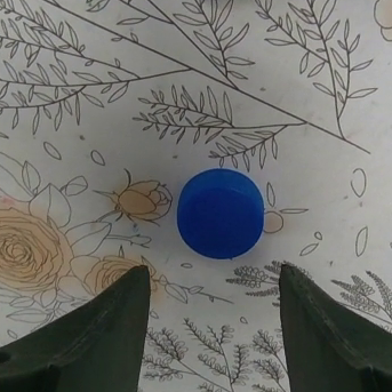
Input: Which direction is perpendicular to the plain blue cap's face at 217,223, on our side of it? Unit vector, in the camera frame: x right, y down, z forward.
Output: (-0.07, 0.42, -0.90)
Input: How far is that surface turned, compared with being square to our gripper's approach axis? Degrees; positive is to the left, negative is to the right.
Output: 1
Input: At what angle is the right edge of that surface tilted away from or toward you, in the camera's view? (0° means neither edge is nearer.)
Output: Toward me by 2°
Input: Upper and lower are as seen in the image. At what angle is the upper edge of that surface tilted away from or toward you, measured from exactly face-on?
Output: Toward me by 29°
